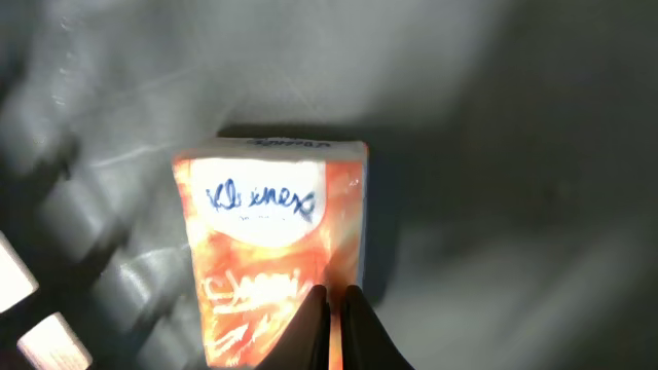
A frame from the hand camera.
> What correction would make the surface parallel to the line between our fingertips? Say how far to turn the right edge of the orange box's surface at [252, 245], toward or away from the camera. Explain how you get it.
Normal (right, down, forward): [-0.14, 0.28, -0.95]
Line between the fingertips: [1.00, 0.01, -0.01]
Result: turn it 8° away from the camera
